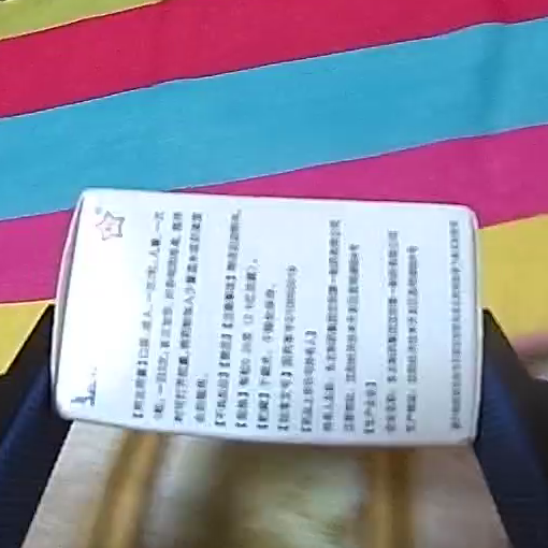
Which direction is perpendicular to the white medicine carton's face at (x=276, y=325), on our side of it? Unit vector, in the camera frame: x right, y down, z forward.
(-0.01, -0.23, -0.97)
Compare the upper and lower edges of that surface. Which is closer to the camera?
Lower
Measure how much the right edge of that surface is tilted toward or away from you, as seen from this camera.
0 degrees
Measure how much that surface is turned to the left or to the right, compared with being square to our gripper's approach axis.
Left by 1 degree
